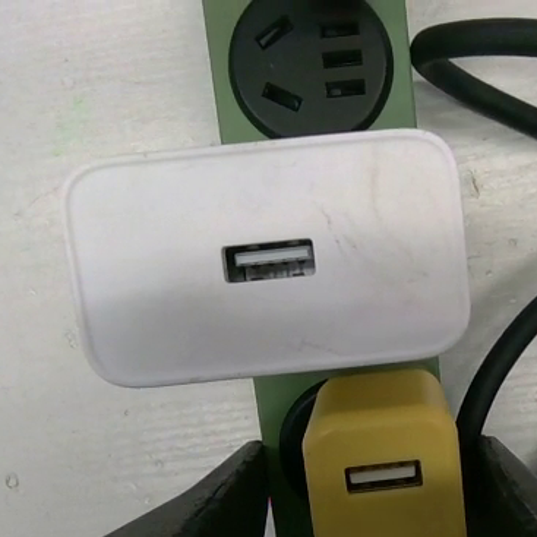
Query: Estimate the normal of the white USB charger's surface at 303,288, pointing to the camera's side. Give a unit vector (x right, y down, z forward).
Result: (-0.20, 0.03, -0.98)
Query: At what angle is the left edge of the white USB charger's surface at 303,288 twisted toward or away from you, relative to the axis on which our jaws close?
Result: 1° toward me
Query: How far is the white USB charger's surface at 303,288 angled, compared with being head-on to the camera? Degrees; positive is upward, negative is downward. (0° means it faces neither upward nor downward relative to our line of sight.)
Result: -3
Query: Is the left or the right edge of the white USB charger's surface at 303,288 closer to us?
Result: the right edge
